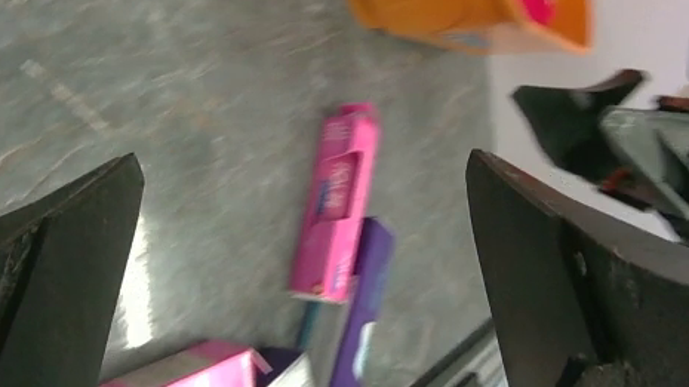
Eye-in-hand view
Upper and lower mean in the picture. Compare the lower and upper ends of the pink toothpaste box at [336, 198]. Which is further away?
upper

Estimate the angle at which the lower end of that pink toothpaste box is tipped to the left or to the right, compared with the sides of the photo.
left by 11°

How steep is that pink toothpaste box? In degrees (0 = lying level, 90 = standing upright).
0°

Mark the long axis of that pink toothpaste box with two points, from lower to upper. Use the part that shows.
[316, 300] and [355, 101]

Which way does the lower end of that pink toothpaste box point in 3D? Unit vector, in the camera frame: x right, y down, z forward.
x=-0.19, y=0.94, z=-0.28

